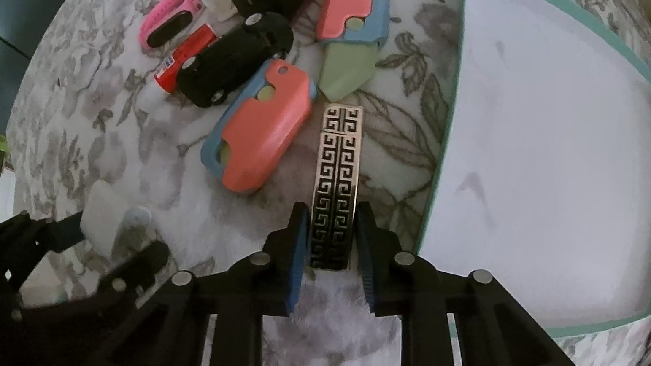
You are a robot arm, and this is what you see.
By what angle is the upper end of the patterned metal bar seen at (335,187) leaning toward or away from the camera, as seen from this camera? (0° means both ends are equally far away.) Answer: 1 deg away from the camera
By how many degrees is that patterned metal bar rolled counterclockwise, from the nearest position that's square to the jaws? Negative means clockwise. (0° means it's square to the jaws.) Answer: -6
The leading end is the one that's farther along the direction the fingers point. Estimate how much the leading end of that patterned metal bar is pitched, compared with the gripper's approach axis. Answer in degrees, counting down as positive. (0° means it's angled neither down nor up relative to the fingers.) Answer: -64
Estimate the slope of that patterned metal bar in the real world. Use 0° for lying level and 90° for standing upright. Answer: 4 deg
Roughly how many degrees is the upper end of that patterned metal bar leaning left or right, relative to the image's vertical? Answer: 5 deg right
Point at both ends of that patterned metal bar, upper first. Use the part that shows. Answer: (343,104) and (327,270)
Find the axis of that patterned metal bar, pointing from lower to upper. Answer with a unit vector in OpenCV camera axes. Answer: x=0.10, y=-0.99, z=0.03
